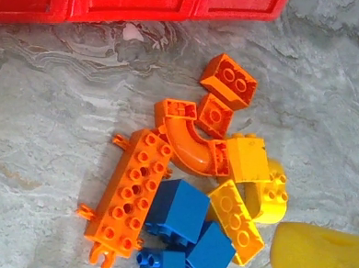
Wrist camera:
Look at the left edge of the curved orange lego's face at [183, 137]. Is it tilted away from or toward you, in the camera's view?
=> Toward me
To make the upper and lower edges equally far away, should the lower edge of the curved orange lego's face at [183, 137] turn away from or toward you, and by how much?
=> Turn it 7 degrees away from me
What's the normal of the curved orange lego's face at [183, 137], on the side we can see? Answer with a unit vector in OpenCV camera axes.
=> x=0.54, y=-0.11, z=-0.83
